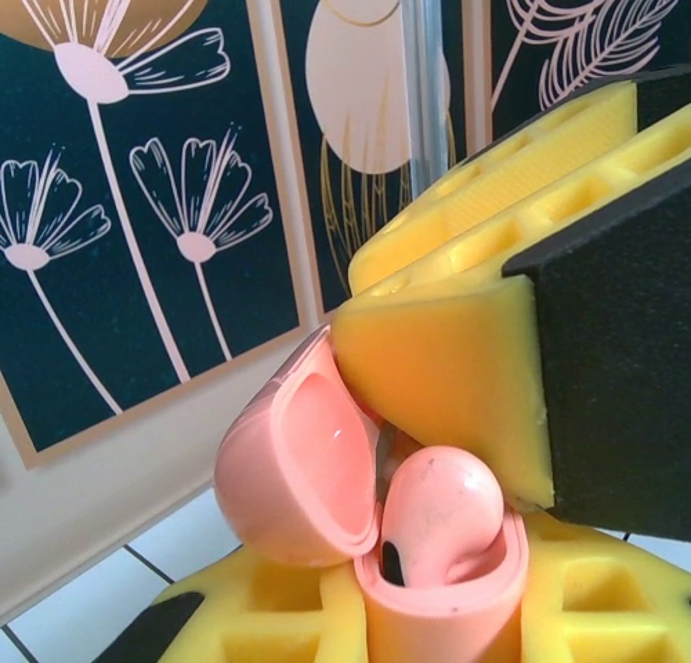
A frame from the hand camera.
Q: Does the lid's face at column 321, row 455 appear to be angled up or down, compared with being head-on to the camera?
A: up
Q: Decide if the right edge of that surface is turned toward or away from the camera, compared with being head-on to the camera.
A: away
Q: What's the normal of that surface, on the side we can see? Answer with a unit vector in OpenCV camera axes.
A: (0.77, -0.48, -0.42)
